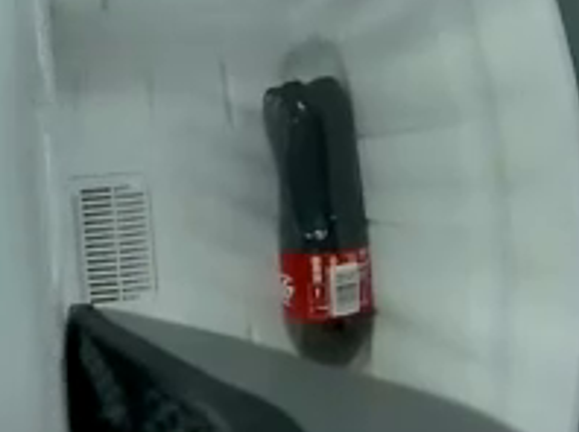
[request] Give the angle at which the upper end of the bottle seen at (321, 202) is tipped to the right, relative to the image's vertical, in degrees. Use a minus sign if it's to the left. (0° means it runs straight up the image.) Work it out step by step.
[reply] Ends: upper (303, 78); lower (329, 331)
Result: -6
